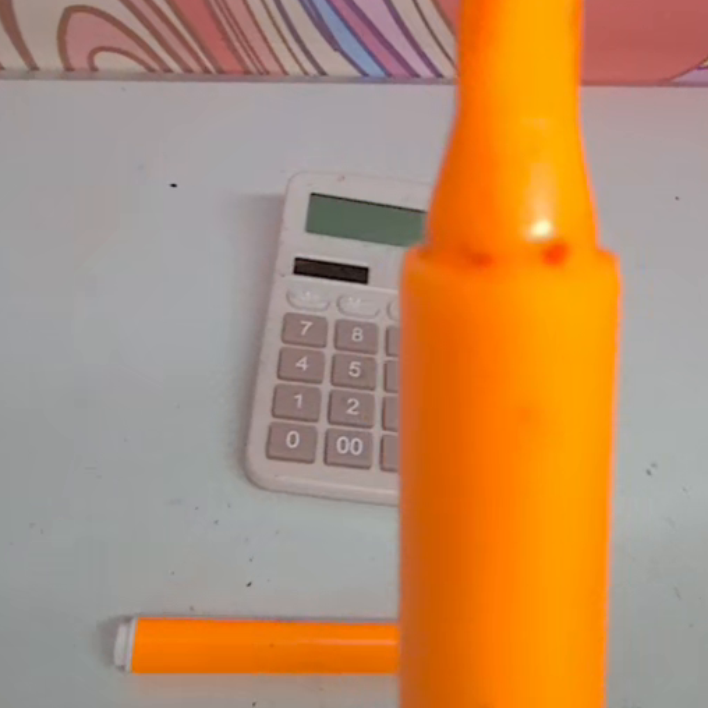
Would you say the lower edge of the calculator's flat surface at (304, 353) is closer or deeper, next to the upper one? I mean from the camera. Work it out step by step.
Normal (right, down, forward): [0.13, -0.60, -0.79]
Result: closer
